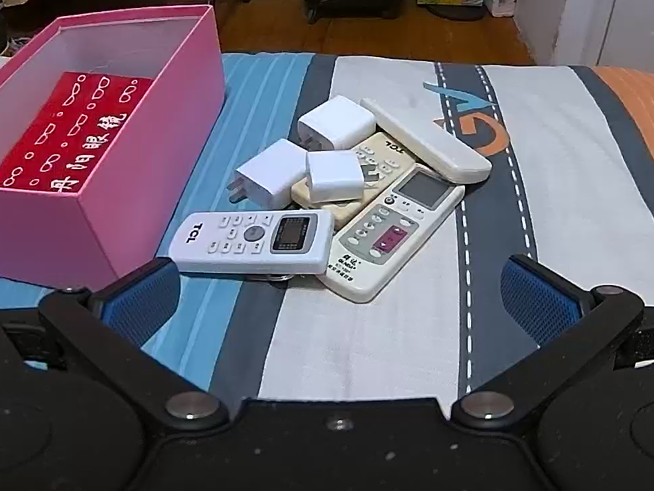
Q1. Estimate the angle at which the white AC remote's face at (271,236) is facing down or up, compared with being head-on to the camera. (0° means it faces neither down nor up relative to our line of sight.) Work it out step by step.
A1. Normal (right, down, forward): (-0.16, -0.68, -0.71)
Result: 46° up

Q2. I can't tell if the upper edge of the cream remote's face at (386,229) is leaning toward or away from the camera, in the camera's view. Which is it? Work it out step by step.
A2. Normal (right, down, forward): (-0.01, -0.65, -0.76)
Result: away from the camera

